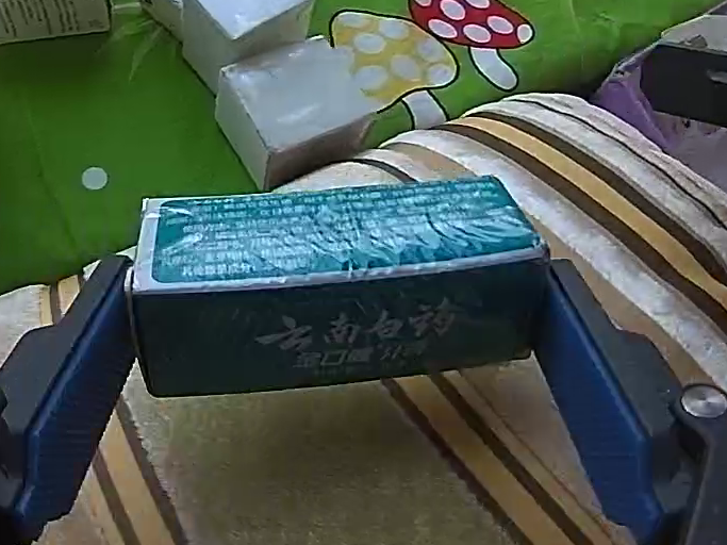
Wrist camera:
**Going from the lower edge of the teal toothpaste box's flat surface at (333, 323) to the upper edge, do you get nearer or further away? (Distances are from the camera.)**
Nearer

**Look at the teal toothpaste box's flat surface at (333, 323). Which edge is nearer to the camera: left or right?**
The left edge

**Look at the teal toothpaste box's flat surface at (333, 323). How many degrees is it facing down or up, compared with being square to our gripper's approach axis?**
Down by 2 degrees

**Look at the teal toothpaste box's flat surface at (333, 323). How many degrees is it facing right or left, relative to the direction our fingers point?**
Right by 7 degrees

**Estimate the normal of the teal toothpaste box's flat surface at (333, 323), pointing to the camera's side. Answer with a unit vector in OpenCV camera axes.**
x=0.17, y=0.54, z=-0.82

